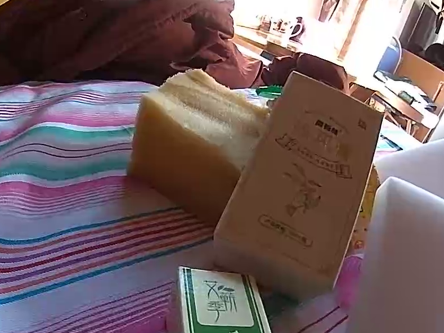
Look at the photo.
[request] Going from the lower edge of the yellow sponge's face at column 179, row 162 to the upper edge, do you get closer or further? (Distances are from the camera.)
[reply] closer
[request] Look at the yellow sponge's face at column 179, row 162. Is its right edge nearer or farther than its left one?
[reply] nearer
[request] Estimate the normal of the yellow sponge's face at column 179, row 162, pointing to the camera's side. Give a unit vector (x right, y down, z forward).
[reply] [-0.49, 0.27, -0.83]
